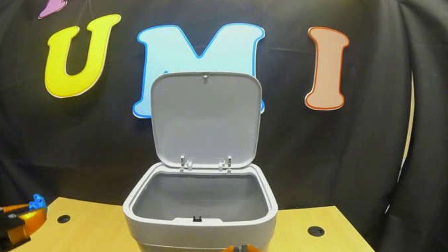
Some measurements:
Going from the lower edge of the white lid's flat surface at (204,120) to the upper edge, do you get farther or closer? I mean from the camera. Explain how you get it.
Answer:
Normal (right, down, forward): (0.00, 0.25, -0.97)
Result: Closer.
